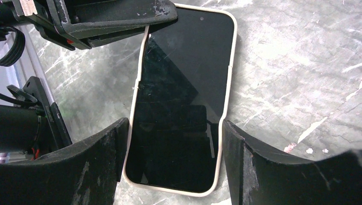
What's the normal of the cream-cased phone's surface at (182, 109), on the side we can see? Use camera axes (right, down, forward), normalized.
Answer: (-0.11, -0.09, -0.99)
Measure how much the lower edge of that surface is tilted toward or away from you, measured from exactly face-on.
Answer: Toward by 3°
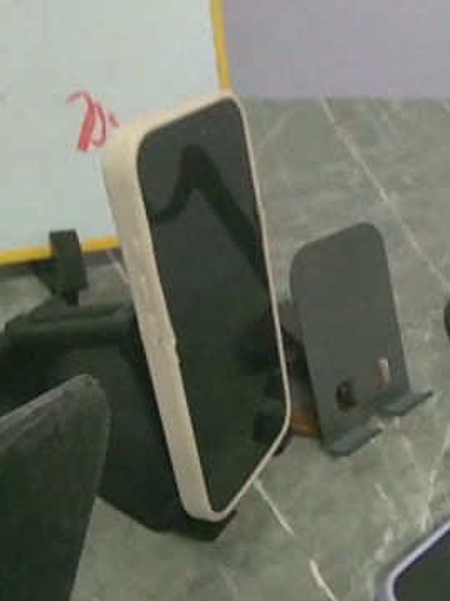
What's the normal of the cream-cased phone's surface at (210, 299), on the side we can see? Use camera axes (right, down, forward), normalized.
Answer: (0.87, 0.06, -0.49)
